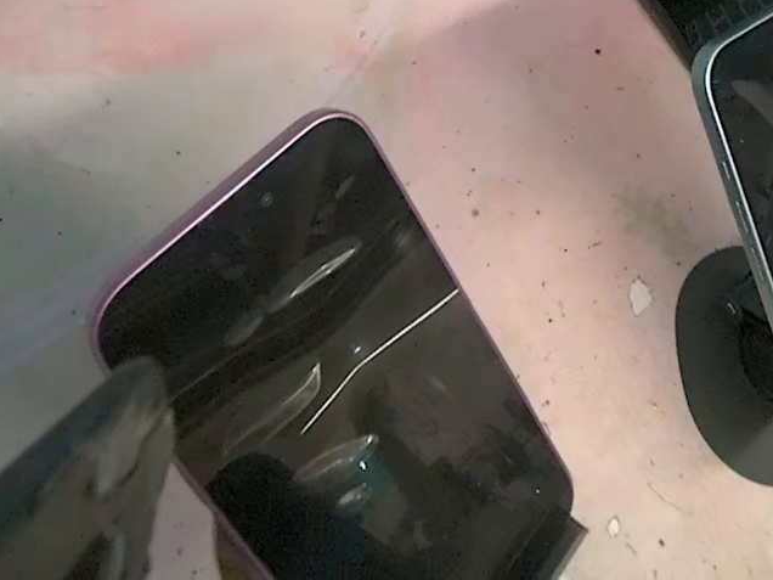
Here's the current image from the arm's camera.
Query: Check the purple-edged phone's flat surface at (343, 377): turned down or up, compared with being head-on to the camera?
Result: Down
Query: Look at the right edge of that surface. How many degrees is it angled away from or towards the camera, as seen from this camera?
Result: 27 degrees away from the camera
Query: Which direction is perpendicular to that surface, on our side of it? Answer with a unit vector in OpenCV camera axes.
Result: [0.46, 0.30, -0.83]
